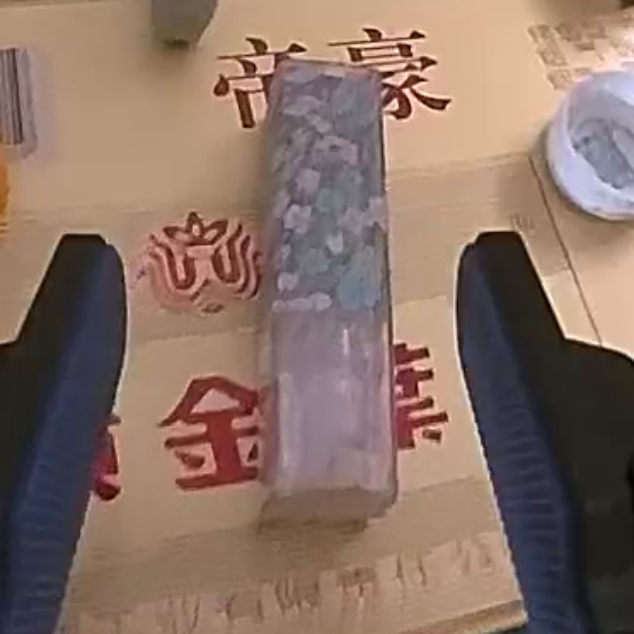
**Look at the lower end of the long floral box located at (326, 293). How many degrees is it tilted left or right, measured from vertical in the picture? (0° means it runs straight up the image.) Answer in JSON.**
{"direction": "right", "degrees": 2}

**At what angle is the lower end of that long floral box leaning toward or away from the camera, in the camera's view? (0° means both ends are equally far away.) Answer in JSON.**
{"direction": "toward", "degrees": 24}

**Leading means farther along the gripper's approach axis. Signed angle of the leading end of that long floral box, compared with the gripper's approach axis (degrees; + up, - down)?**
35

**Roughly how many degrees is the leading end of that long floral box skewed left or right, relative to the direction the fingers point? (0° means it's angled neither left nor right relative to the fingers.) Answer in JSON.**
{"direction": "left", "degrees": 1}

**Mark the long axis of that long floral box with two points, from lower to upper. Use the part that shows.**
(332, 526) and (318, 59)

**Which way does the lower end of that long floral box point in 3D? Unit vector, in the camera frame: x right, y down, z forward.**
(0.02, 0.93, -0.37)

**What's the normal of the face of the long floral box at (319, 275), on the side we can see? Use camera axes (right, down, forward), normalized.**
(0.15, -0.37, -0.92)

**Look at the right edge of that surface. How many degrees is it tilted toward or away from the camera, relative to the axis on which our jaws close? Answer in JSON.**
{"direction": "away", "degrees": 7}

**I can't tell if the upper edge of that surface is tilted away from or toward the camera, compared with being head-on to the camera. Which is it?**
away

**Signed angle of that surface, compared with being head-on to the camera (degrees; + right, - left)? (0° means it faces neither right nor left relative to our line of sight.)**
10

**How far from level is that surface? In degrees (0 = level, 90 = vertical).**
4 deg

